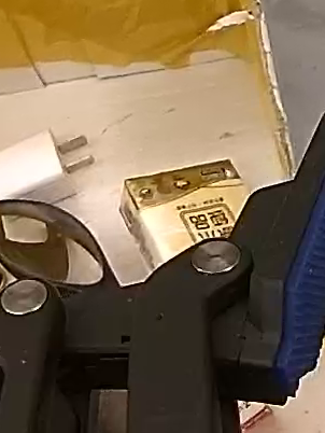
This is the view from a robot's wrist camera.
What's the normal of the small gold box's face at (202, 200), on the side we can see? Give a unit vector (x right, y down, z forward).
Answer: (0.11, -0.62, -0.77)
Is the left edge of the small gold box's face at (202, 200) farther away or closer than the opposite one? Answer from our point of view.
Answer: closer
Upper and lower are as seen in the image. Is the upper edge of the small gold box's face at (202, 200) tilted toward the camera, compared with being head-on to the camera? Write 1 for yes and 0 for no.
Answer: 0
